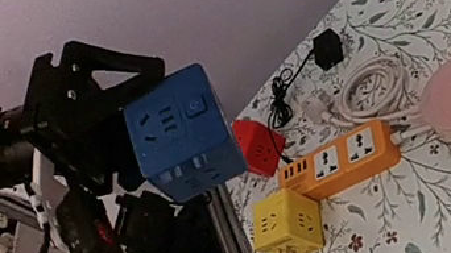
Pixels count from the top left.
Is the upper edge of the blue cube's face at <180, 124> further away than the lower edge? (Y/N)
Y
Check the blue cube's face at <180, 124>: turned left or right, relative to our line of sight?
Left.
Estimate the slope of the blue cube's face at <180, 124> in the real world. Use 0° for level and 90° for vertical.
44°.
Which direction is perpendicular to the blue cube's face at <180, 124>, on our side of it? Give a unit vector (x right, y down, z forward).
x=-0.15, y=-0.34, z=-0.93
